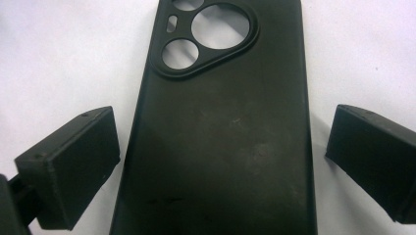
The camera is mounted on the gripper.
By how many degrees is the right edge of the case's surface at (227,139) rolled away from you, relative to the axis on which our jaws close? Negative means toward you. -3
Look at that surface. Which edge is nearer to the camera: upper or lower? The lower edge
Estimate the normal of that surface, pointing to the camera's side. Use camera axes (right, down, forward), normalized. x=-0.04, y=-0.35, z=-0.94
